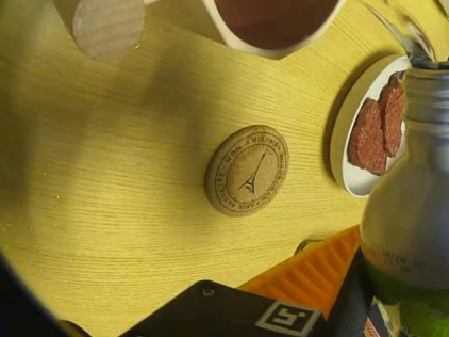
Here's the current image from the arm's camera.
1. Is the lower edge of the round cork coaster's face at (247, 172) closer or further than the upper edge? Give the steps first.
Normal (right, down, forward): (0.58, 0.39, -0.71)
Result: further
